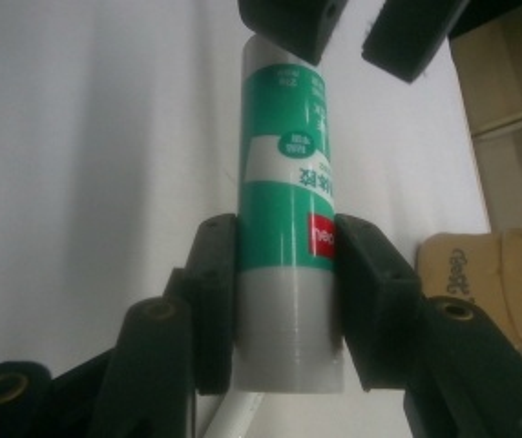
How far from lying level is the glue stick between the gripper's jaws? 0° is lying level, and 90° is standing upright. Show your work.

Ends: upper (283, 34); lower (287, 392)
Axis, lower to upper (right, down, forward): (0.01, -0.93, 0.36)
Up: (0.71, -0.21, -0.67)
Result: 2 degrees

